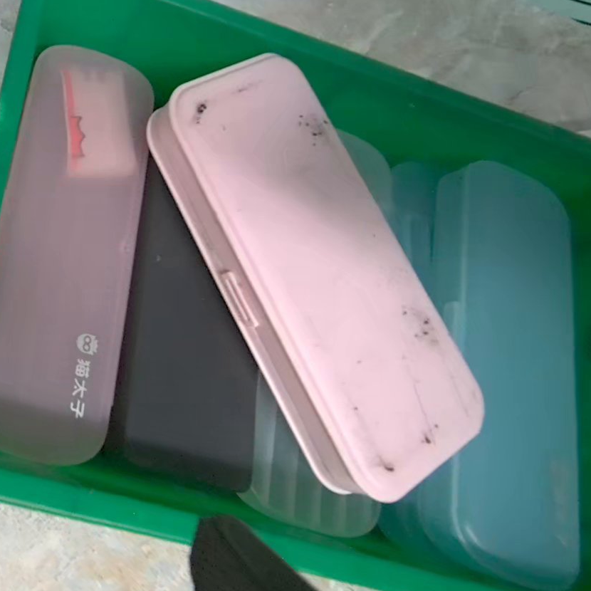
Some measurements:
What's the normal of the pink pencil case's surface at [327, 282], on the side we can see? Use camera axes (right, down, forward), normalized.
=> [0.66, -0.23, -0.71]
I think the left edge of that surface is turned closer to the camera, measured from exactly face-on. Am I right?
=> yes
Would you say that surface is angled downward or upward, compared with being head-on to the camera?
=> up
